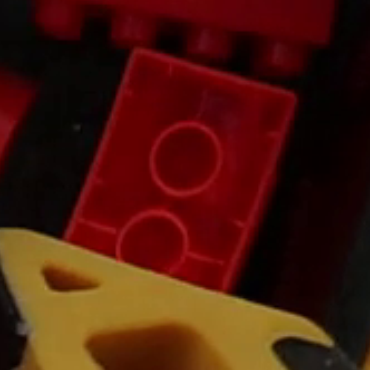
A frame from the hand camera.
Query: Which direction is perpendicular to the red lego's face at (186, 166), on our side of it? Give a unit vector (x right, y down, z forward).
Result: [0.09, 0.15, -0.98]
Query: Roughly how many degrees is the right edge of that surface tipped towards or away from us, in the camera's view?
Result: away by 5°
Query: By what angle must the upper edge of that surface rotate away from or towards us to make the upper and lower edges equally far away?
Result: turn it away from us by 8°
